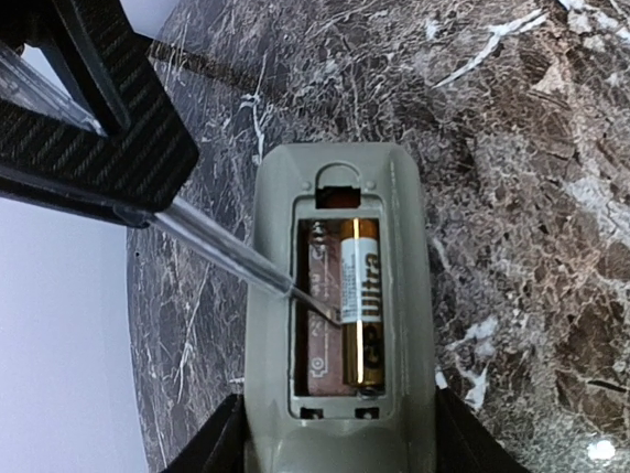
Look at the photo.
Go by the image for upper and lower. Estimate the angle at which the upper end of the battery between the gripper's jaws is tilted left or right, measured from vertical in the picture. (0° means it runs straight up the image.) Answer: 3° left
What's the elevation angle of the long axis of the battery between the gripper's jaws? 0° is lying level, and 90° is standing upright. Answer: 7°
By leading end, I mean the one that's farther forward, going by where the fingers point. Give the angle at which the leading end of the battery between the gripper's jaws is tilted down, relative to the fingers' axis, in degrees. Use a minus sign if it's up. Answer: -44
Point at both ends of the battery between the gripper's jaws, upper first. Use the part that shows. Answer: (x=357, y=219) and (x=365, y=394)
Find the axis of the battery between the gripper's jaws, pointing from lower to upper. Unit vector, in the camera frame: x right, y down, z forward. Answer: x=-0.01, y=-0.95, z=0.32
